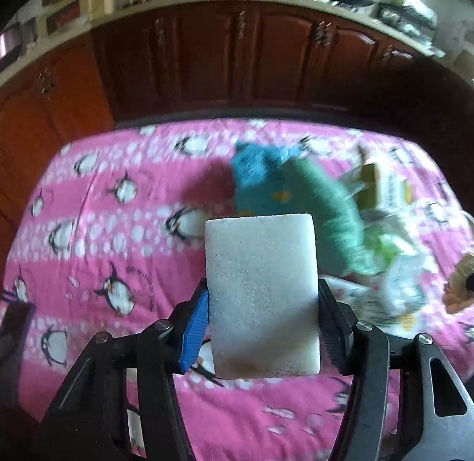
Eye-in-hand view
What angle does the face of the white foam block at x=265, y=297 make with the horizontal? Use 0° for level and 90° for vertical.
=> 18 degrees
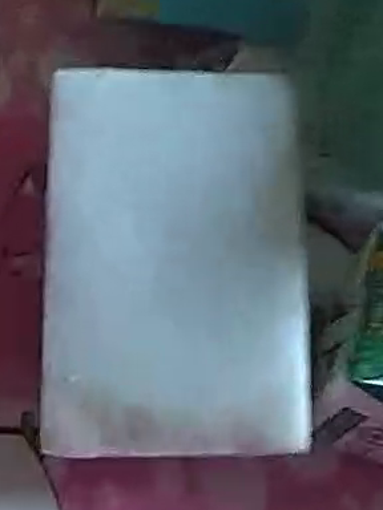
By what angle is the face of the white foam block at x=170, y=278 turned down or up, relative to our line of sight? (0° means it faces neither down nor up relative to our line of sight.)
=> 10 degrees up
